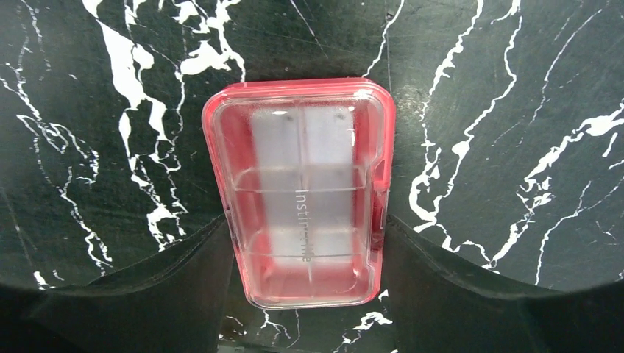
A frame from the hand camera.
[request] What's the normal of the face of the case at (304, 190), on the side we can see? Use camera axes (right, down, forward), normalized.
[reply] x=-0.04, y=0.43, z=-0.90
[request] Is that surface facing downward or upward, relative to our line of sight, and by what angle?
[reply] 28° down
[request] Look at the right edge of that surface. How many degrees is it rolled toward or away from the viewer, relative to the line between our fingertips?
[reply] 3° toward
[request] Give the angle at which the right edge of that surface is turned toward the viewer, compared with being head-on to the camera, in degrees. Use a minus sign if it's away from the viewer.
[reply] 4
